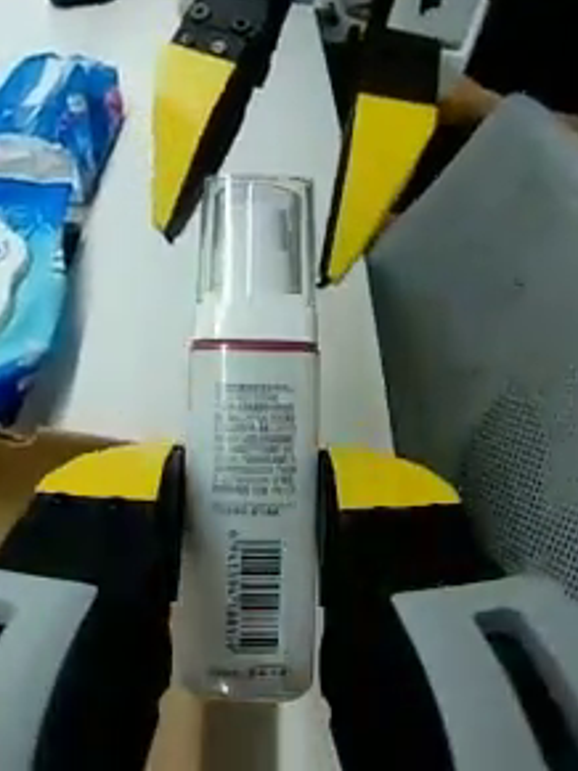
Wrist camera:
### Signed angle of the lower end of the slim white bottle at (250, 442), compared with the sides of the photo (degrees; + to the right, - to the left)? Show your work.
Ends: lower (238, 700); upper (261, 177)
Result: -3

